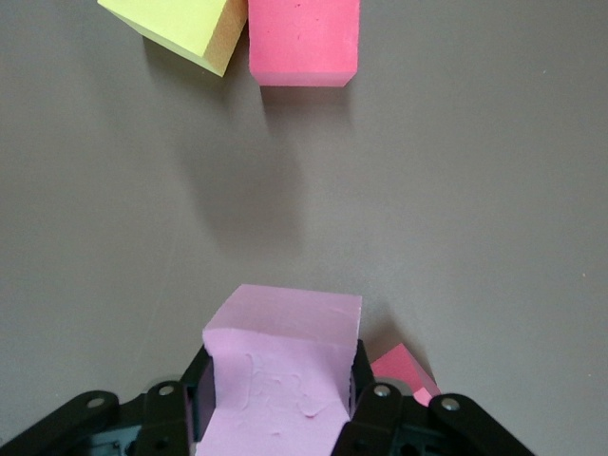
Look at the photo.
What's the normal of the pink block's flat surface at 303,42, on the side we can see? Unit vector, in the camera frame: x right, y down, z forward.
(0.02, 0.25, -0.97)
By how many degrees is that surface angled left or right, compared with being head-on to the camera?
1 degree right.
